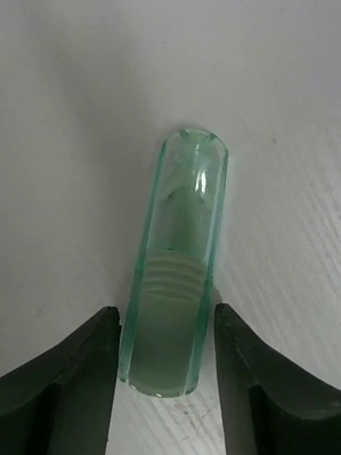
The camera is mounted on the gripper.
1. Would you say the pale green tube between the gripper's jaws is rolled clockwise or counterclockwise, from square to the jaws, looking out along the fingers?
Clockwise
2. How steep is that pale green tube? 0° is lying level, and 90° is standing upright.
6°
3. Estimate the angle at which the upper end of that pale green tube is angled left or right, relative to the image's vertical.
10° right
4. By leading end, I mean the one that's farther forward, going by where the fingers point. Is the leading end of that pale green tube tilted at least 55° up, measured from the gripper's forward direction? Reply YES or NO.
NO
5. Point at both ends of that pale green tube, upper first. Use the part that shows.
(200, 129) and (154, 395)
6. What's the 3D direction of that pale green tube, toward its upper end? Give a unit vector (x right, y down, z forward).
[0.16, -0.98, -0.06]
